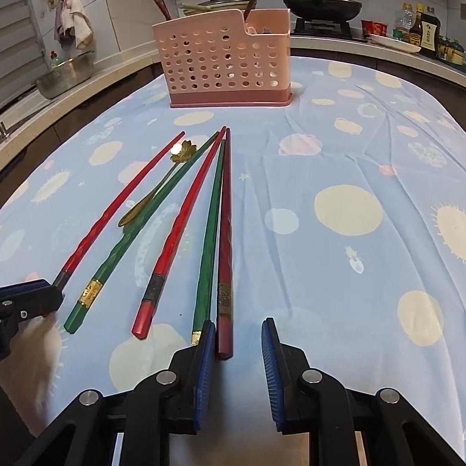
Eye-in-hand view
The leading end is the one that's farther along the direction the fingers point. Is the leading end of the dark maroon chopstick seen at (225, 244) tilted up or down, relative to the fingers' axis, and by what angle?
up by 39°
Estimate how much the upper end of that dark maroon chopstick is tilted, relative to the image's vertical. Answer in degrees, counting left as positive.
-1
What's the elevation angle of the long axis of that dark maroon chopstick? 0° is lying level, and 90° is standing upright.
1°
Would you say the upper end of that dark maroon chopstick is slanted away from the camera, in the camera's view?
yes
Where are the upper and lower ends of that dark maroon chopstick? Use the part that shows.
(227, 129) and (225, 359)
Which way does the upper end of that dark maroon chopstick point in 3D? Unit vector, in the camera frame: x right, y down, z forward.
[-0.01, -0.73, 0.69]
